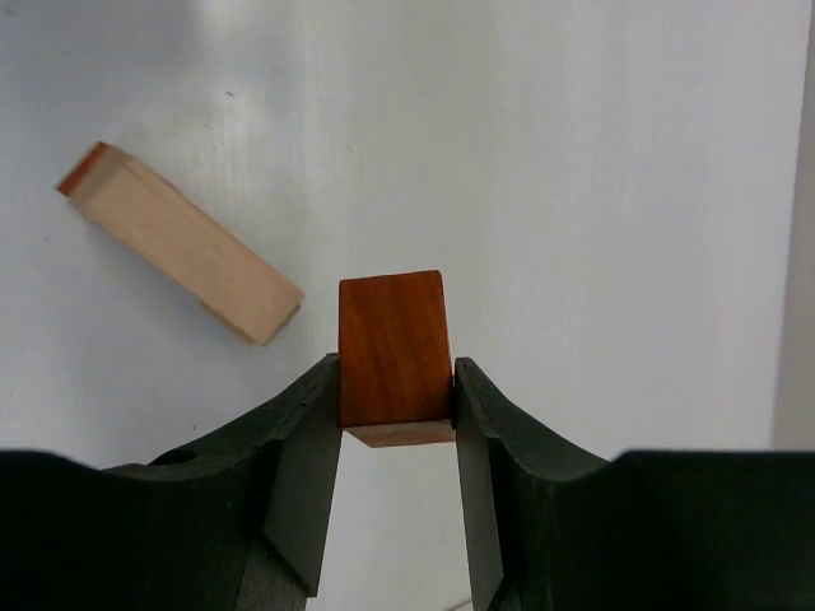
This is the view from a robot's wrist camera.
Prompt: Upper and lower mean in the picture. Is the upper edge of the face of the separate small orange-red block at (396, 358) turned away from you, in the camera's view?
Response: Yes.

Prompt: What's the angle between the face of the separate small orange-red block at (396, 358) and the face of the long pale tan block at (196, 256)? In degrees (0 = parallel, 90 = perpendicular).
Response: 34°.

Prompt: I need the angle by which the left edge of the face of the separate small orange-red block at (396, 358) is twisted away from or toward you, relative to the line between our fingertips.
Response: 0°.

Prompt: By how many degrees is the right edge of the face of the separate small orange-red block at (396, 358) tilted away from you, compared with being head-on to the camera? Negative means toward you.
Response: -3

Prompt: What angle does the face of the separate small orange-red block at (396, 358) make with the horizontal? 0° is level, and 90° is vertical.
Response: 35°.

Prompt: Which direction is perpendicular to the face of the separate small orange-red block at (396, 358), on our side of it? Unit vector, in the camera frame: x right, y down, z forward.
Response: x=-0.04, y=-0.26, z=-0.97

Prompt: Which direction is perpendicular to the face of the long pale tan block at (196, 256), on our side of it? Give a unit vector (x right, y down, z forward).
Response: x=0.39, y=0.15, z=-0.91

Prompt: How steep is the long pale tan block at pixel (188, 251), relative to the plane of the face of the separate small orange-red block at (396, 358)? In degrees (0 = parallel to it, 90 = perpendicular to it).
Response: 34°.

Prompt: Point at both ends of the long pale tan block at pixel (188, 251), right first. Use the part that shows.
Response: (280, 328) and (80, 159)

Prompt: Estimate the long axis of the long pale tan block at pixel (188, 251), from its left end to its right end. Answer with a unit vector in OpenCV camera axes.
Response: x=0.66, y=0.65, z=0.39

